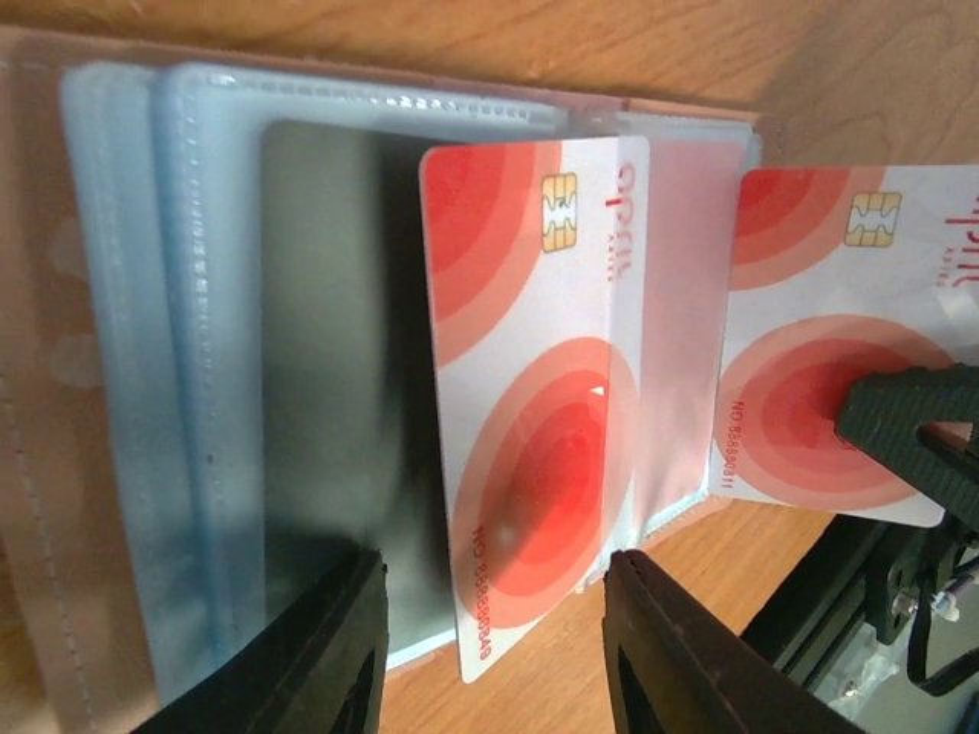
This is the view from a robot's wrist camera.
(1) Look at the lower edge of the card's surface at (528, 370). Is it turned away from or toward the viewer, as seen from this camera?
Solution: away from the viewer
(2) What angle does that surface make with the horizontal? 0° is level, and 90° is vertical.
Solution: 8°
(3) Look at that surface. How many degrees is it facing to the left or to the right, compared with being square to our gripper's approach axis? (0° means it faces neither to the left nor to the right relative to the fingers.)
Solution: 44° to the right
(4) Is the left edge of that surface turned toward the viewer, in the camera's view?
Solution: yep
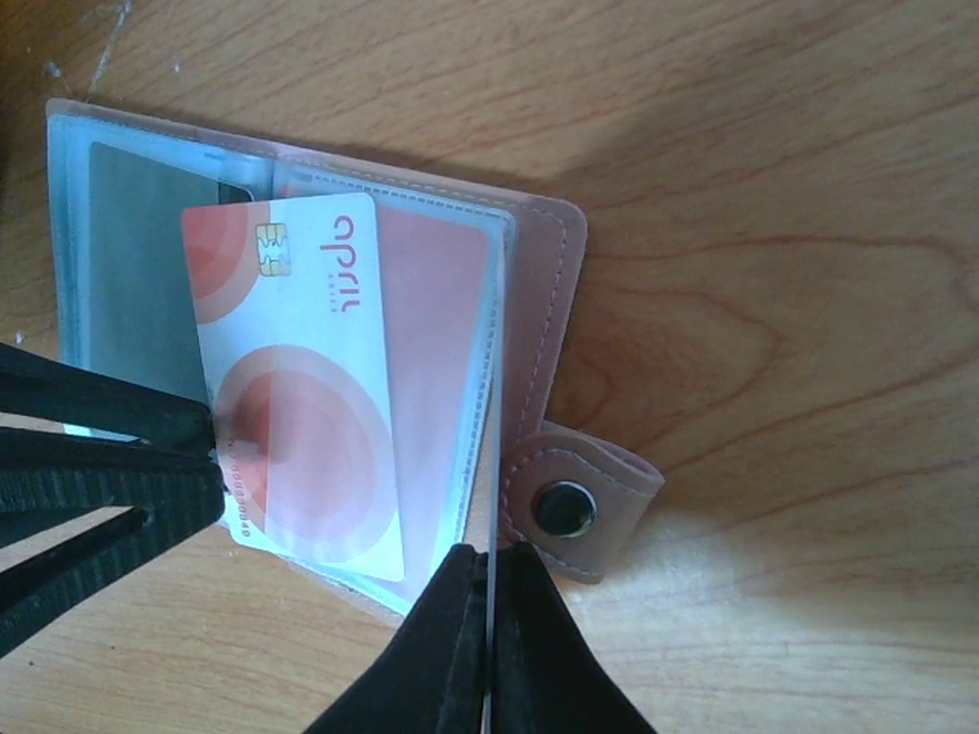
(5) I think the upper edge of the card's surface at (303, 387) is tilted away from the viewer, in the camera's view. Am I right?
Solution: nope
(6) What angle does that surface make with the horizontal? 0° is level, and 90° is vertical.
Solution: 3°
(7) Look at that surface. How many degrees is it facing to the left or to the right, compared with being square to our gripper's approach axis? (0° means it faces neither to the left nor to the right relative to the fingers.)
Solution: 24° to the left
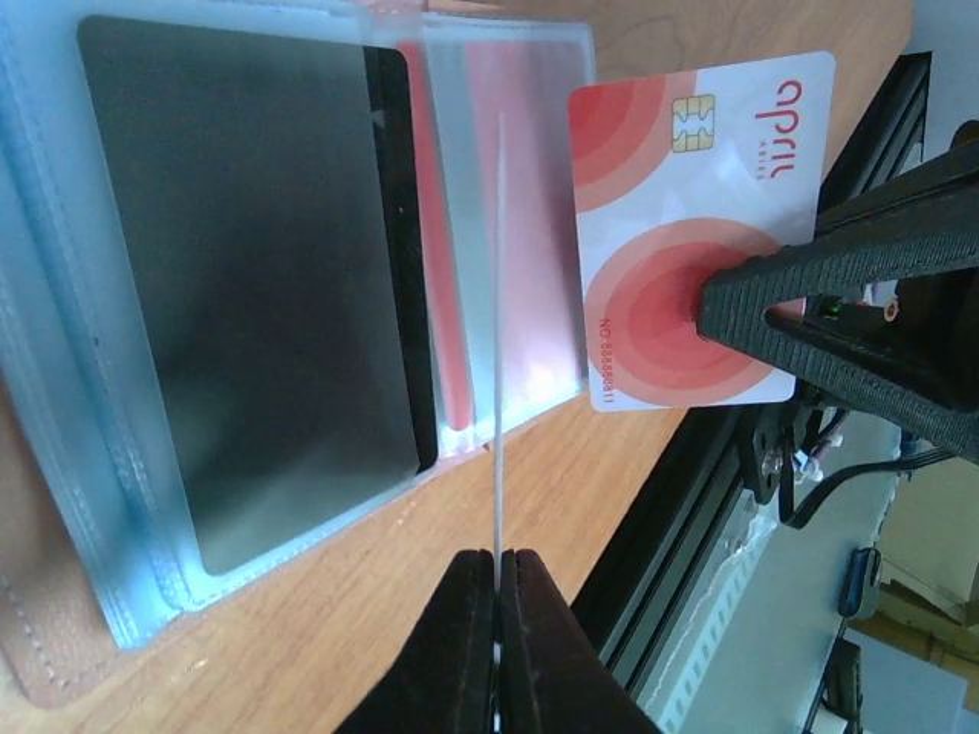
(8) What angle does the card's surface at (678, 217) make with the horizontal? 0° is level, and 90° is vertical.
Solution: 62°
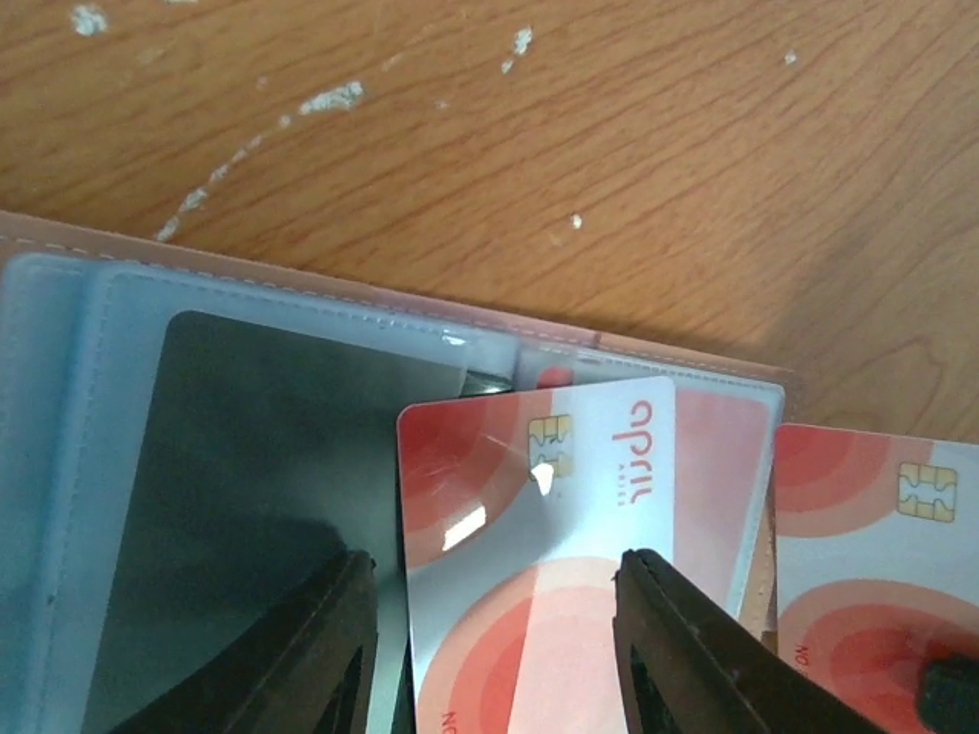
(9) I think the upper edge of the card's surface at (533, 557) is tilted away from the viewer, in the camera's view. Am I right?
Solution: nope
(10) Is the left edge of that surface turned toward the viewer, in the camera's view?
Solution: yep
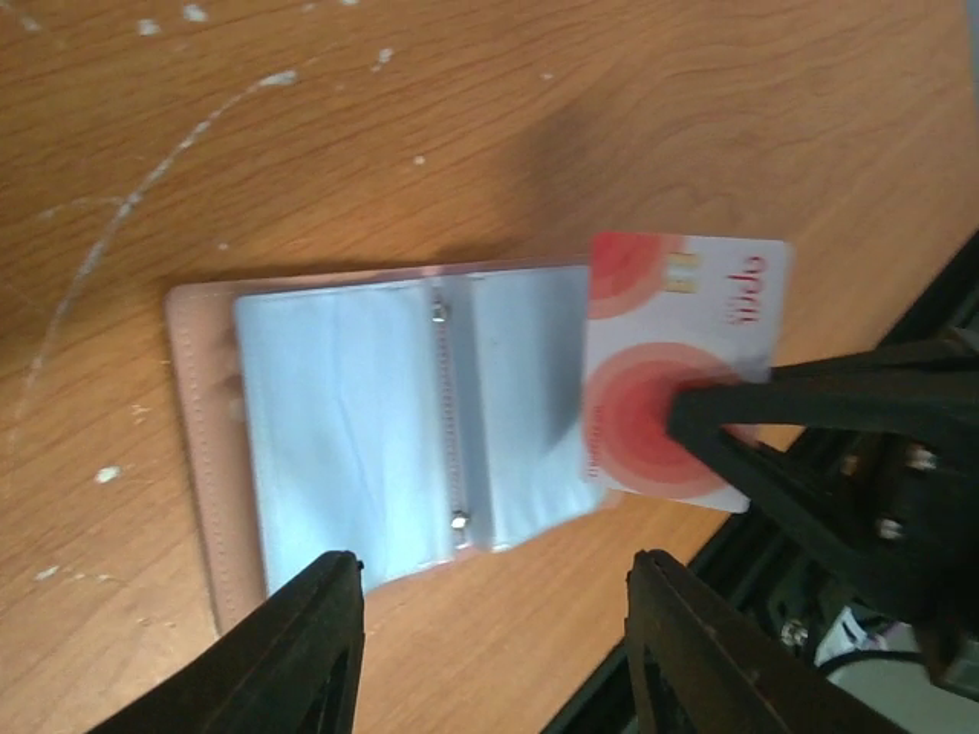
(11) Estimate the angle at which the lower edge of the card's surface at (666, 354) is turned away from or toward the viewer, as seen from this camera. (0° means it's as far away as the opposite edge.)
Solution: 17° away from the viewer
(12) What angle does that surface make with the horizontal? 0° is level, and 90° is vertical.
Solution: 57°
